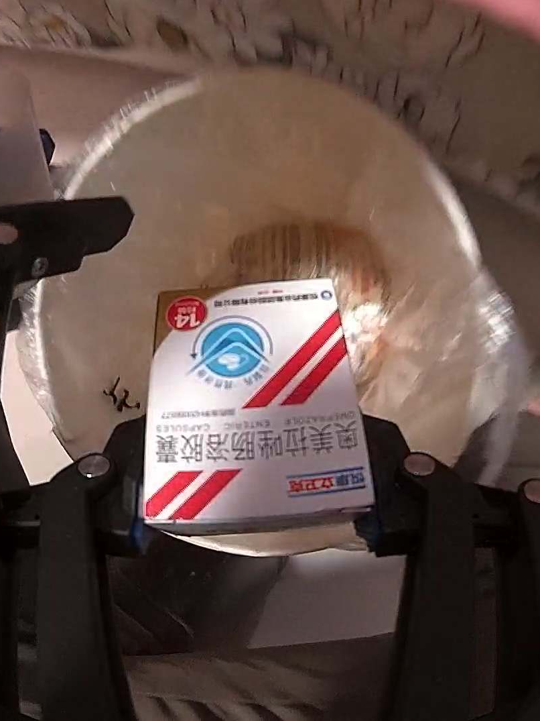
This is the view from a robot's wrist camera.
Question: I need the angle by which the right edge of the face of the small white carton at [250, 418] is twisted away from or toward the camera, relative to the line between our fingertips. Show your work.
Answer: Normal (right, down, forward): x=-0.06, y=-0.45, z=-0.89
Line between the fingertips: x=1.00, y=0.00, z=0.04
Result: Toward the camera by 6°.

